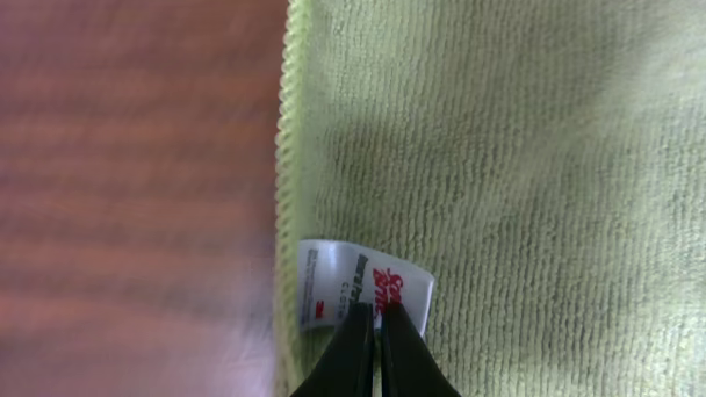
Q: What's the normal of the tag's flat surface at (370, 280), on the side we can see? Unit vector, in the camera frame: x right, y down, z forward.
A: [0.04, 0.13, -0.99]
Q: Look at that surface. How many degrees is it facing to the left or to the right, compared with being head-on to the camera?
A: 5° right
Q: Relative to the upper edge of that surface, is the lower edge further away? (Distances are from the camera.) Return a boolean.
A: True
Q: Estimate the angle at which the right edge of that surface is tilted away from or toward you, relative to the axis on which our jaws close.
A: 5° away
